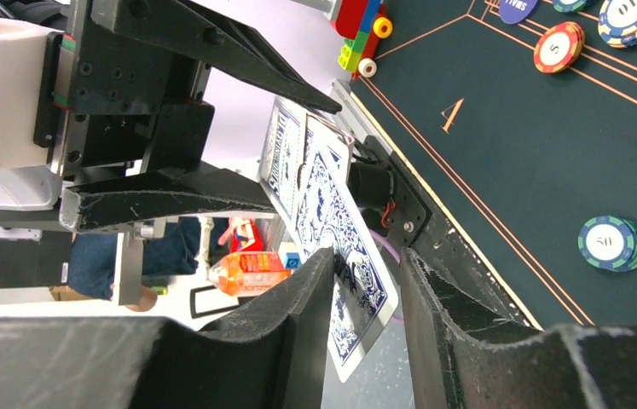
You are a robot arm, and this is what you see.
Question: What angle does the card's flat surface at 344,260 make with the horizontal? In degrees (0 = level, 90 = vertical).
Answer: 4°

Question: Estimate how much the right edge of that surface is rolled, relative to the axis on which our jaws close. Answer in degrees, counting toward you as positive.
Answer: 57

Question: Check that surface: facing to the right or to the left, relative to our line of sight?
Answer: left

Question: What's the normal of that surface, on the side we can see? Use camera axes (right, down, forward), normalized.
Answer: (-0.90, 0.01, -0.44)

